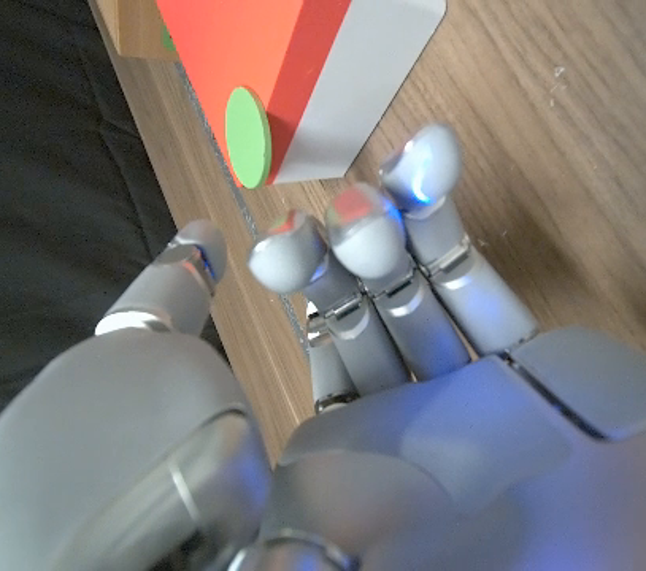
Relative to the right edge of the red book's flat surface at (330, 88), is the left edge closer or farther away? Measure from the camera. Closer
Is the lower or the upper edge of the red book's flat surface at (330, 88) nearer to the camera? Upper
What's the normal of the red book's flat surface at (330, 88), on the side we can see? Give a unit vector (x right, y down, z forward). [0.44, 0.84, -0.31]
